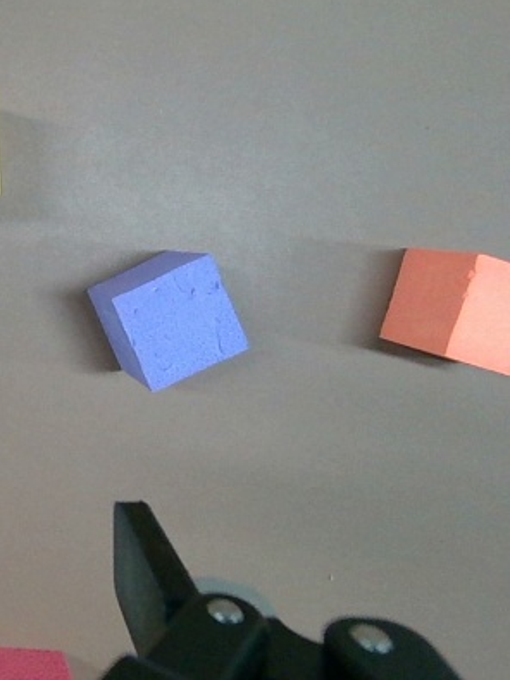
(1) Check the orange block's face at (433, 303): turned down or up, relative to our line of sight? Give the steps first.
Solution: Normal (right, down, forward): x=-0.86, y=-0.24, z=-0.45
Result: up
